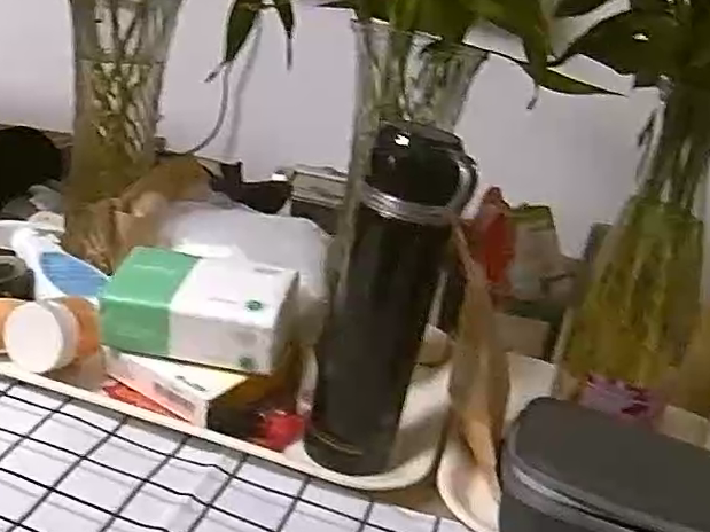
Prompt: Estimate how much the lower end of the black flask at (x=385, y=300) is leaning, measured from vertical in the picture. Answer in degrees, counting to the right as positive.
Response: -14

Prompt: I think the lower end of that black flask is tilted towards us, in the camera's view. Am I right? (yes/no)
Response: No.

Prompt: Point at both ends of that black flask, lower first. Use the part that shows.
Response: (x=338, y=472) and (x=427, y=127)

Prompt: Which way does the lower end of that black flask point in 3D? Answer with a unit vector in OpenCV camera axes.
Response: [-0.22, 0.91, 0.34]

